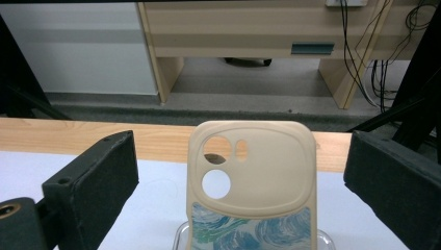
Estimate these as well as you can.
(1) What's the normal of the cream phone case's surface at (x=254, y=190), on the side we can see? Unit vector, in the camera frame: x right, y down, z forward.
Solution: x=-0.10, y=-0.13, z=-0.99
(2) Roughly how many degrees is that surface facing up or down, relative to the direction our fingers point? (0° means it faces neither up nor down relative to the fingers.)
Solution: 26 degrees up
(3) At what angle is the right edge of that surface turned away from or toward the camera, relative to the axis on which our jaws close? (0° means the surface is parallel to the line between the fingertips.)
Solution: 6 degrees toward
